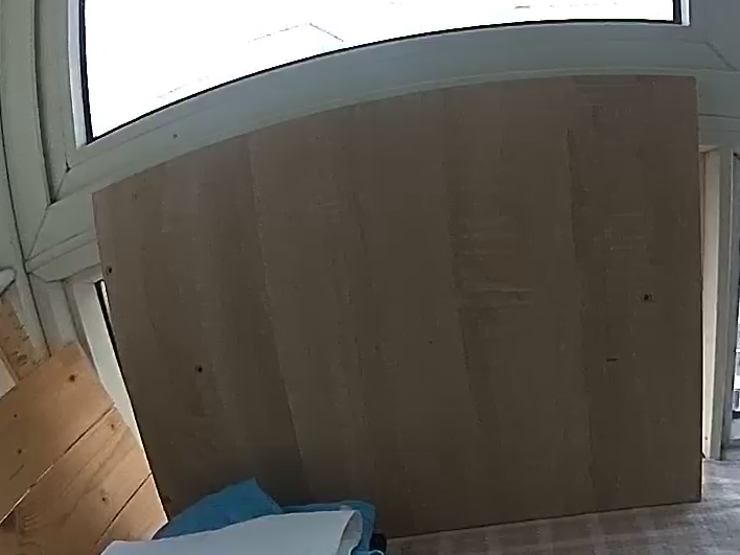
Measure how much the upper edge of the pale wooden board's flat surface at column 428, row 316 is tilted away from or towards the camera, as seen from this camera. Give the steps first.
Normal (right, down, forward): x=-0.20, y=0.09, z=-0.98
Result: 9 degrees towards the camera
